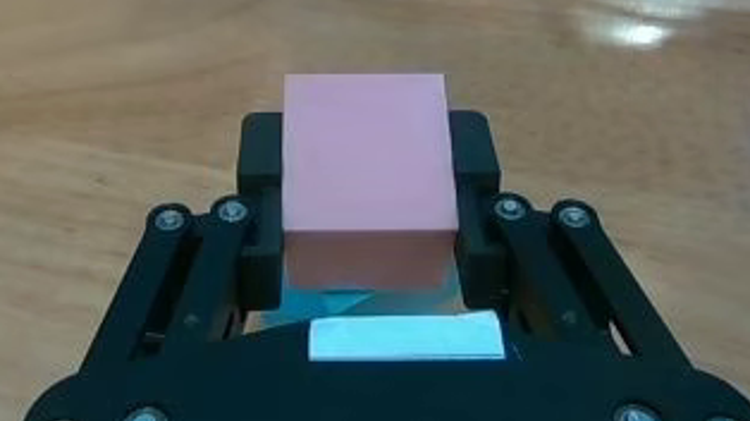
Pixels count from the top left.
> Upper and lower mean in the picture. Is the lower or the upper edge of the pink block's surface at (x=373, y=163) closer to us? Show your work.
Normal (right, down, forward): x=-0.01, y=-0.50, z=-0.86
Result: The lower edge.
